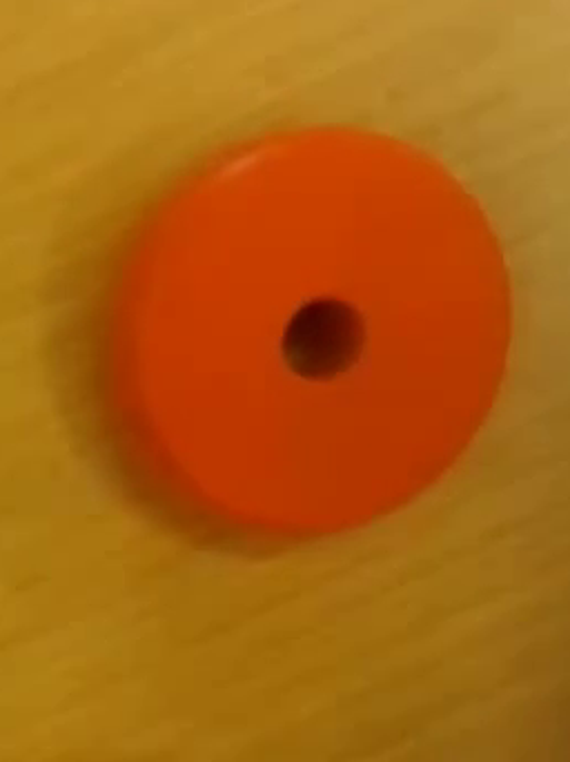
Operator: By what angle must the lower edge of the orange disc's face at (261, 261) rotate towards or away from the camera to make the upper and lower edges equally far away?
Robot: turn it 1° towards the camera
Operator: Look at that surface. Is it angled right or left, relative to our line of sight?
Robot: right
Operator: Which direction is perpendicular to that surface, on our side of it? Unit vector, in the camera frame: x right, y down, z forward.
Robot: x=0.32, y=0.09, z=-0.94
